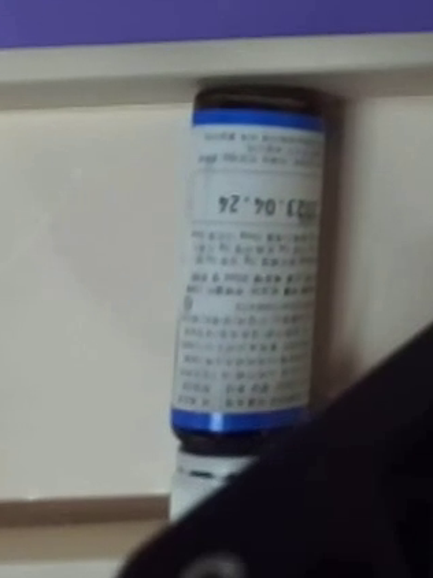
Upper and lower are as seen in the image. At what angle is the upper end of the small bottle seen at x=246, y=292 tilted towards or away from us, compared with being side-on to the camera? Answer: towards by 6°
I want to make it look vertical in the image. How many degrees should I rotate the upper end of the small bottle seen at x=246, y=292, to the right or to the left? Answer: turn it left by 5°
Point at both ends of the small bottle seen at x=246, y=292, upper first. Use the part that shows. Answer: x=265, y=85 and x=224, y=514
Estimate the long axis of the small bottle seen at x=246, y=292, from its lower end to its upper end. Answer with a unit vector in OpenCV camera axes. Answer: (0.07, -0.99, -0.10)
